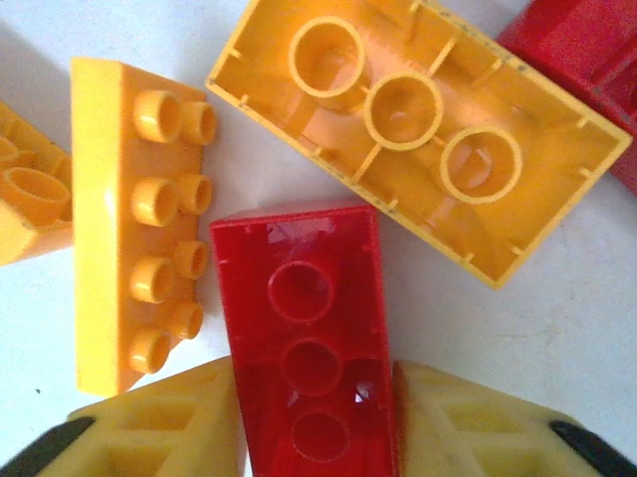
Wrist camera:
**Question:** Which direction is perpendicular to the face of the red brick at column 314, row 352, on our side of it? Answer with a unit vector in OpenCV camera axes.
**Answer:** [-0.06, 0.20, -0.98]

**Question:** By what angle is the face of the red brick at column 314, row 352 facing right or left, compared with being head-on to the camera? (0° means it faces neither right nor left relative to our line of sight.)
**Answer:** left by 5°

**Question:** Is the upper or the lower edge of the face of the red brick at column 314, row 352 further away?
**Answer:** the lower edge

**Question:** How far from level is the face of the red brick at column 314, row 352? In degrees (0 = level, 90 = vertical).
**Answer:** 6°

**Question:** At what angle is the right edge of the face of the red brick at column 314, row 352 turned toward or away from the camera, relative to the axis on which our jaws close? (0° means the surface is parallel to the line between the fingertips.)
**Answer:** toward the camera by 3°

